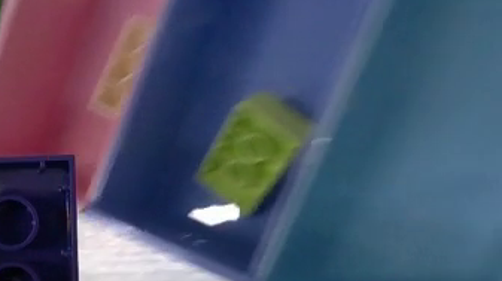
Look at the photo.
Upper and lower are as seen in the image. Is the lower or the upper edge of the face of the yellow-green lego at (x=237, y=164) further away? lower
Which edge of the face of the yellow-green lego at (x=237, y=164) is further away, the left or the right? left
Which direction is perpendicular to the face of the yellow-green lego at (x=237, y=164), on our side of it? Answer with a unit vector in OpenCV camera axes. (-0.45, 0.31, -0.84)
